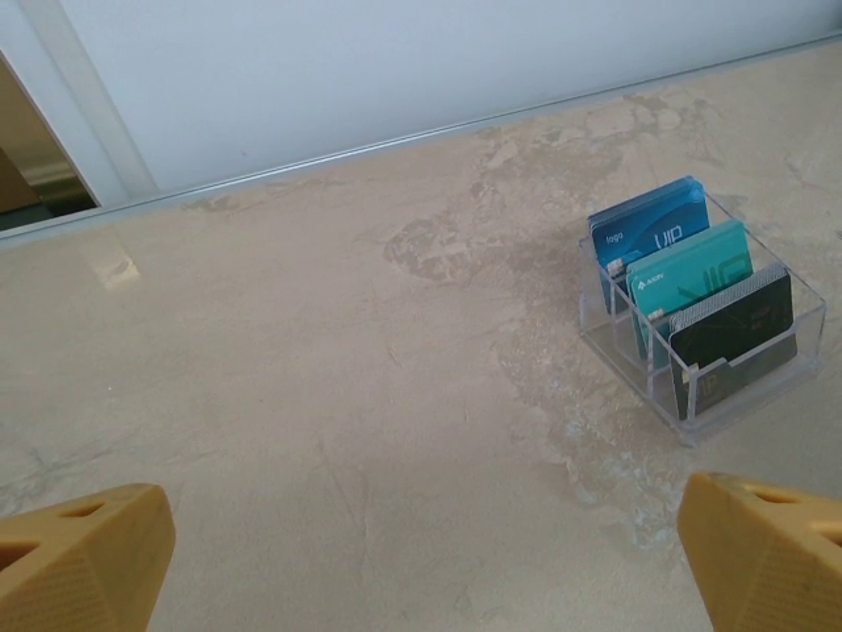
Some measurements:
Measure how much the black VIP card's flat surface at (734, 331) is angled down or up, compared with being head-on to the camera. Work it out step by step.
Normal (right, down, forward): (0.28, 0.00, -0.96)
Result: down by 2°
